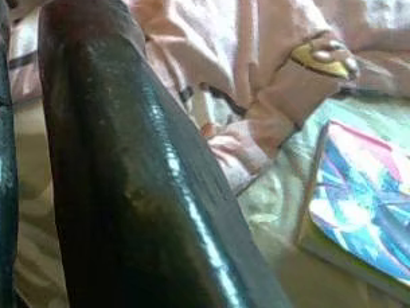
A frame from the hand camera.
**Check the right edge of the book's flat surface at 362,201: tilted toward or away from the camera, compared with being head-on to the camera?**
Away from the camera

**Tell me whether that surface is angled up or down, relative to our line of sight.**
Up

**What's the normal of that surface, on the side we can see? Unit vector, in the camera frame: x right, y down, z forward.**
(0.33, -0.62, -0.72)

